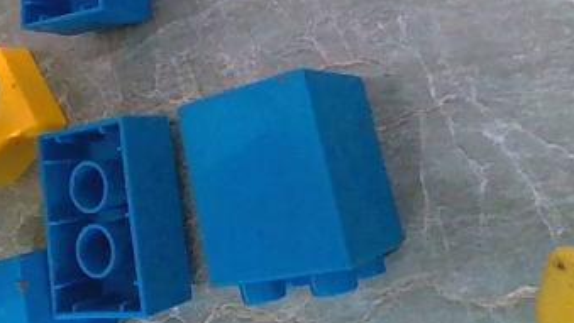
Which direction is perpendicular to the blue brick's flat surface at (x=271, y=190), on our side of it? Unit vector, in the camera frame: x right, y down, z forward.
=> (-0.46, 0.05, -0.89)
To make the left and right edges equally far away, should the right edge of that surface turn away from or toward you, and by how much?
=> turn it away from me by 29 degrees
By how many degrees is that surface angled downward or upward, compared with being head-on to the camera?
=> down by 5 degrees
